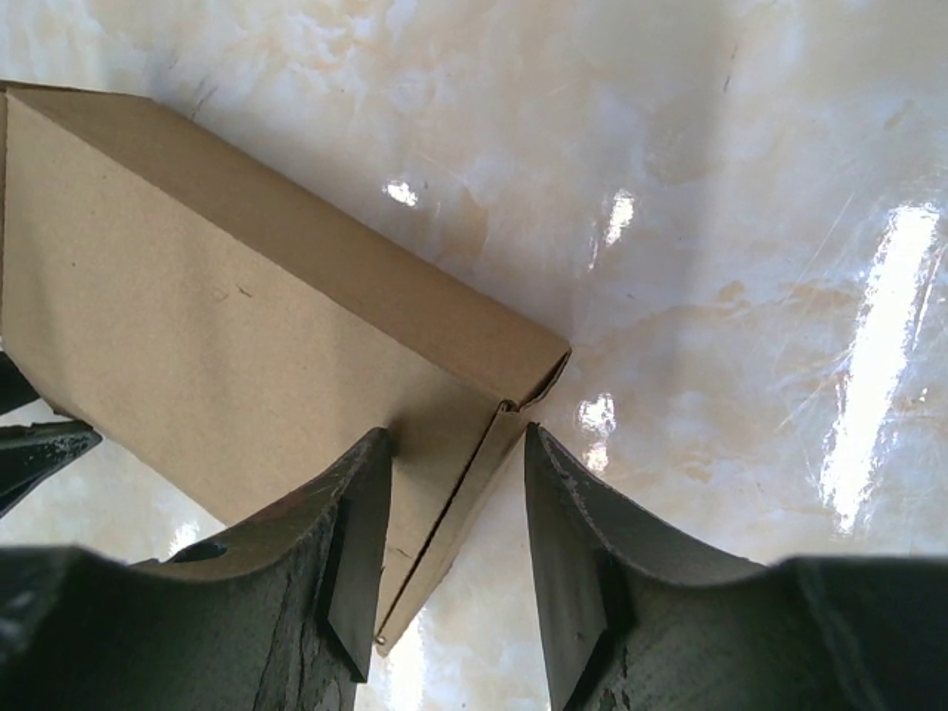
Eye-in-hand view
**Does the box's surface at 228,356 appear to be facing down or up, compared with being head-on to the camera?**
Down.

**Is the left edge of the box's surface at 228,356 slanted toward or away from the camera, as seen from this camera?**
Away from the camera.

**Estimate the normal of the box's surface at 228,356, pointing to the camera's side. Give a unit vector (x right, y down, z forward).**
x=-0.40, y=0.27, z=-0.88

